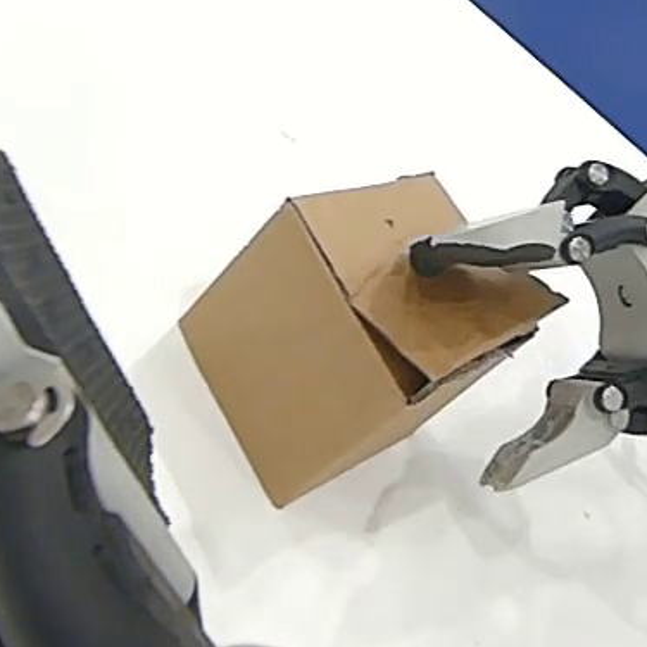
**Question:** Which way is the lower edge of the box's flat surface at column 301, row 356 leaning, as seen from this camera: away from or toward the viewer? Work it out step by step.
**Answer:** Normal (right, down, forward): [-0.64, 0.22, -0.74]
Result: away

